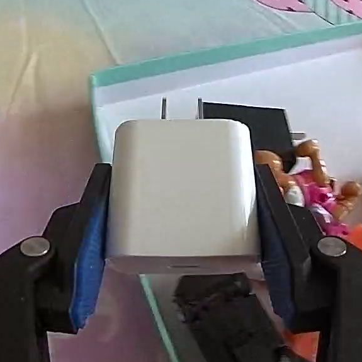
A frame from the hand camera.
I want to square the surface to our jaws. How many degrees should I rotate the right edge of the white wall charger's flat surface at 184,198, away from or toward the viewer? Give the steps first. Normal (right, down, forward): (0.02, -0.32, -0.95)
Line between the fingertips: (1.00, 0.00, 0.02)
Result: 0°
